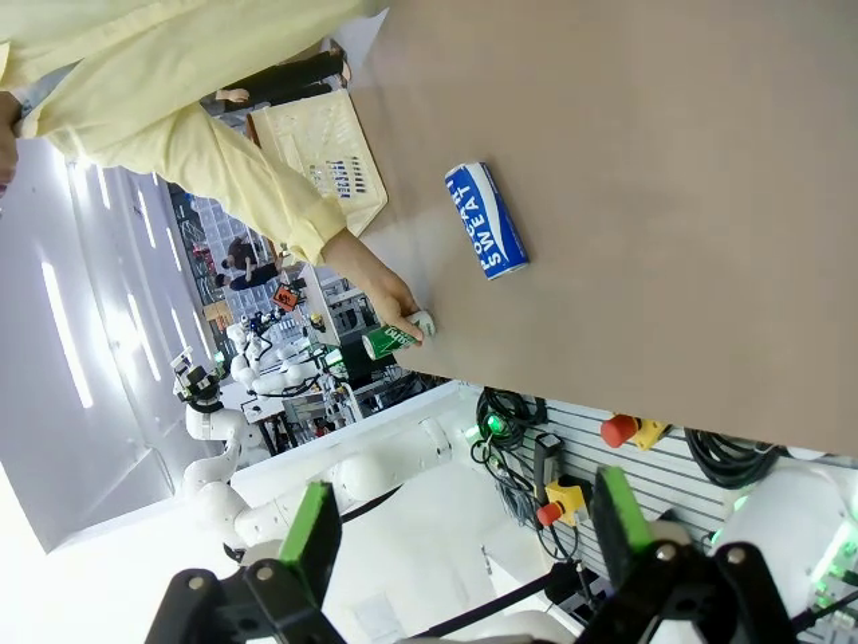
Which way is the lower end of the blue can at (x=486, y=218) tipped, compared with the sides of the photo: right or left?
Right.
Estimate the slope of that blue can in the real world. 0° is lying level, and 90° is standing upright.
1 deg.
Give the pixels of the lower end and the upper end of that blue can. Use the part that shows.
(x=508, y=272) and (x=462, y=164)
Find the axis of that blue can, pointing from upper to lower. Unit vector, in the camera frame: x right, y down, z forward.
(0.37, 0.93, -0.01)
